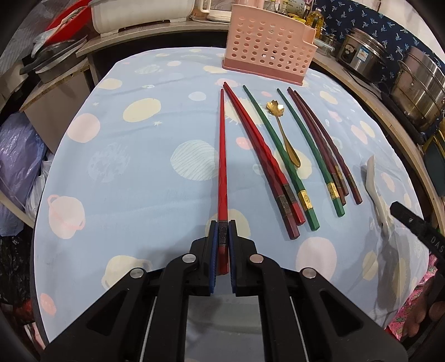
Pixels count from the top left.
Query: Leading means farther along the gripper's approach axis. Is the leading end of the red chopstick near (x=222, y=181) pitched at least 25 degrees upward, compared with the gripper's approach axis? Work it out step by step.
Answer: Ends: upper (x=221, y=88); lower (x=223, y=274)
Axis, lower to upper (right, down, forward): (-0.01, -0.84, 0.55)
Fingers: (-0.01, -0.27, 0.96)
Result: yes
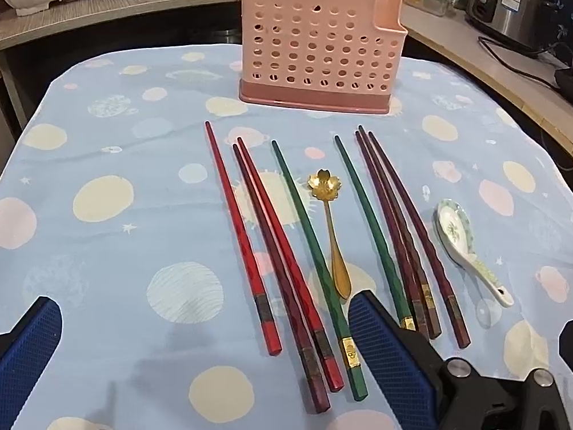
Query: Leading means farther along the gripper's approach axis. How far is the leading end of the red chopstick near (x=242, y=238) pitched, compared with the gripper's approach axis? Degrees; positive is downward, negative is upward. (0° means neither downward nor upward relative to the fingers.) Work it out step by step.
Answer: Ends: upper (x=206, y=121); lower (x=276, y=354)
Axis, lower to upper (right, down, forward): (-0.32, -0.73, 0.61)
Fingers: (-0.24, -0.32, 0.92)
Result: -28
